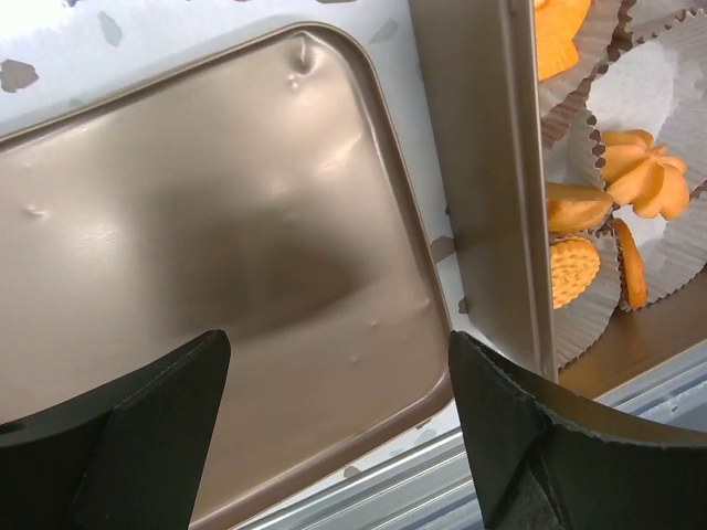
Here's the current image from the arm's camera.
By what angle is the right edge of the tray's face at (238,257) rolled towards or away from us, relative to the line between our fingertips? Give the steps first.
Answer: Normal (right, down, forward): (0.30, 0.40, -0.87)
Line between the fingertips: (1.00, 0.00, 0.00)
Result: 18 degrees away from us
